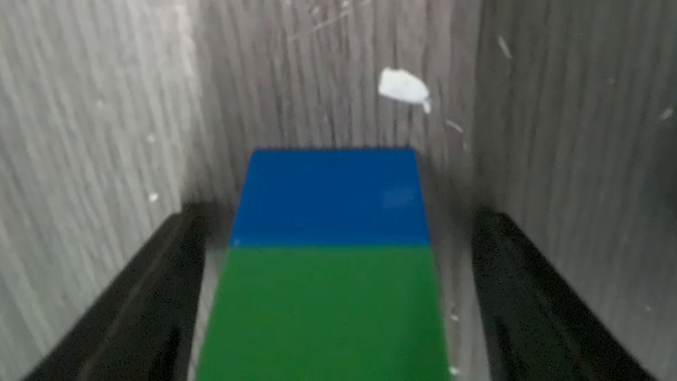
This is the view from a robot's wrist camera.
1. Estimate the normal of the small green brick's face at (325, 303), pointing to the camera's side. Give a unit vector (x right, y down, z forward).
(-0.01, -0.60, -0.80)
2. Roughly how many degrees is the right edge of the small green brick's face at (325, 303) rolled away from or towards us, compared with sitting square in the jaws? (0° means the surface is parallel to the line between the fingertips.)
0°
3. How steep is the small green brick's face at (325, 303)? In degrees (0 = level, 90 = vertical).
83°
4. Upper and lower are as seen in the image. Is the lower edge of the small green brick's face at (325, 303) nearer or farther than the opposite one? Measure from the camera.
nearer
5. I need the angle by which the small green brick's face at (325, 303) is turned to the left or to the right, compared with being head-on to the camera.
2° to the left
